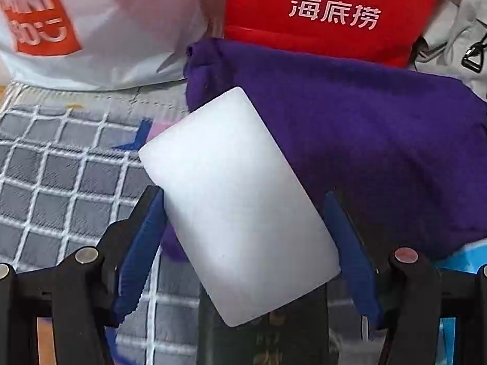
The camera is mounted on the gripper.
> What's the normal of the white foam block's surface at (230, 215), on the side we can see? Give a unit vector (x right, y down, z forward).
(-0.11, -0.01, -0.99)
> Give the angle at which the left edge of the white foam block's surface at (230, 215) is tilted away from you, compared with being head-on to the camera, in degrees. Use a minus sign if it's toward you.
9
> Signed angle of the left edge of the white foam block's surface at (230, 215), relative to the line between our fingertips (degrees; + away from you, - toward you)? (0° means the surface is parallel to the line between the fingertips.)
7
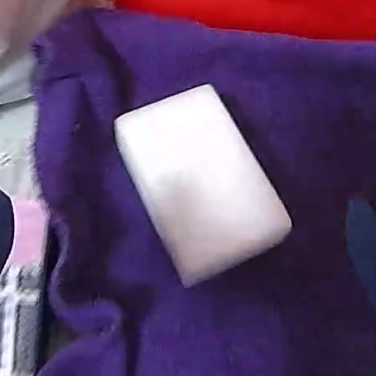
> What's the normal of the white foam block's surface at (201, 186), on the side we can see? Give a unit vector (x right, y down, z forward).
(0.04, -0.33, -0.94)
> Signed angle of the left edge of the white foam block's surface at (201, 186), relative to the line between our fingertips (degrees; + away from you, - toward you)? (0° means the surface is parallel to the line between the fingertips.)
-1
